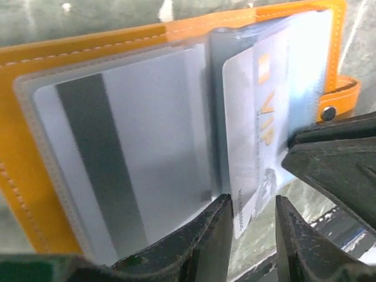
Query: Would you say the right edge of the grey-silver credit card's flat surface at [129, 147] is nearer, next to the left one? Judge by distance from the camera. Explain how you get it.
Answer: Normal (right, down, forward): [0.54, 0.38, -0.75]
Result: no
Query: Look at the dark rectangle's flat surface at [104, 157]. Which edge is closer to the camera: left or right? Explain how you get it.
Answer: Normal (right, down, forward): [0.55, 0.38, -0.74]
Result: the left edge
